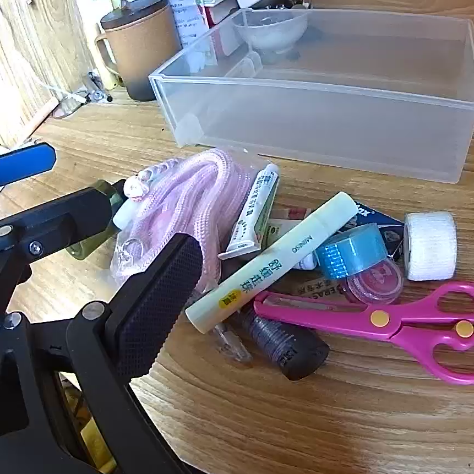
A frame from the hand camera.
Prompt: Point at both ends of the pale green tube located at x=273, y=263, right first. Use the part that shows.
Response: x=351, y=197 and x=193, y=325

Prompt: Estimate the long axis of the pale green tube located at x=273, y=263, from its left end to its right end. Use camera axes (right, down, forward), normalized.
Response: x=0.79, y=-0.61, z=0.07

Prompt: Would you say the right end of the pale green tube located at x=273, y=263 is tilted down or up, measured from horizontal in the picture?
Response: up

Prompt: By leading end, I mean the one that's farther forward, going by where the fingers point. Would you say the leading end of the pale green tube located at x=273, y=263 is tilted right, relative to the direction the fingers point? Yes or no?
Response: yes

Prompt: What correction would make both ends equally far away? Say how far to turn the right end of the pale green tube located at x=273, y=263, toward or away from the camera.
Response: turn it 7° toward the camera

